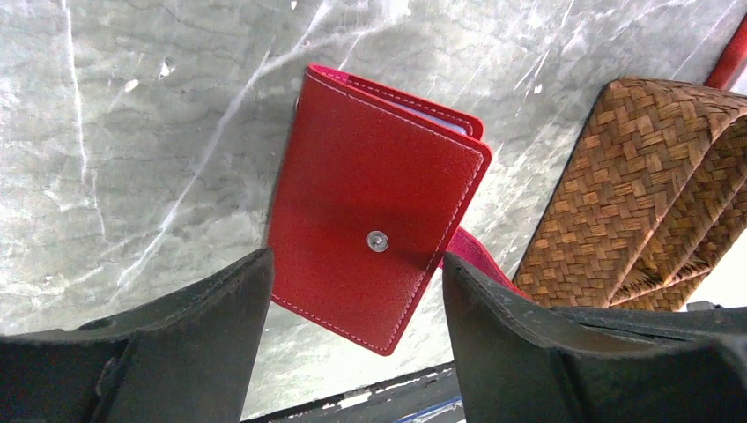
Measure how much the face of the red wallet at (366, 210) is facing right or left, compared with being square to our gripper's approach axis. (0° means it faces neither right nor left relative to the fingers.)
Left by 22 degrees.
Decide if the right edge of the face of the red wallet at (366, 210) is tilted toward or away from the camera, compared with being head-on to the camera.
Toward.
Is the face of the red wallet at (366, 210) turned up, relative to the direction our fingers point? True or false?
True.
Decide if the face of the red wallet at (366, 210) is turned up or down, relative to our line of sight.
Down.
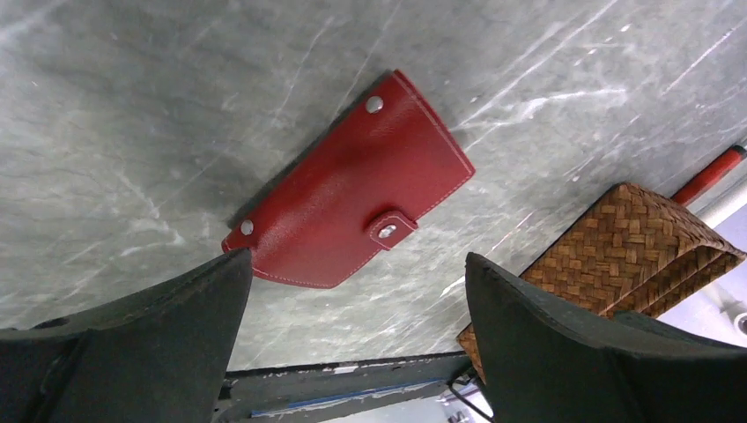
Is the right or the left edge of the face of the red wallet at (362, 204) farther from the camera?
Right.
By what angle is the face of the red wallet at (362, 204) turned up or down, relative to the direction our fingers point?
Up by 5 degrees.
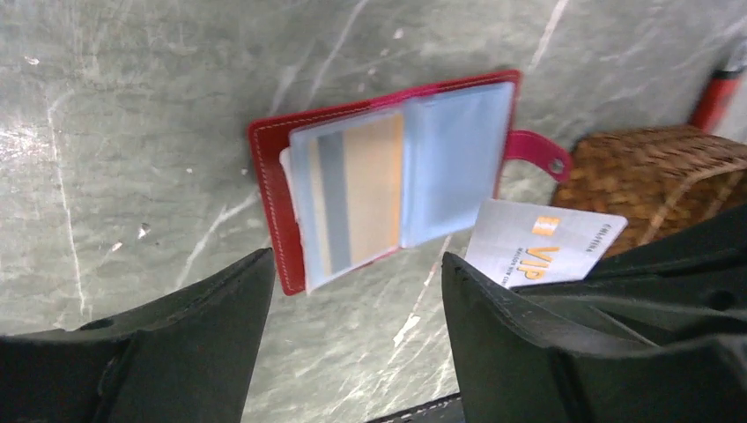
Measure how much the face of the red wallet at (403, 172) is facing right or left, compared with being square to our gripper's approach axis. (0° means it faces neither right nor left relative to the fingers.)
Right by 30 degrees.
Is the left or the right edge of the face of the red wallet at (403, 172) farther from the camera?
Right.
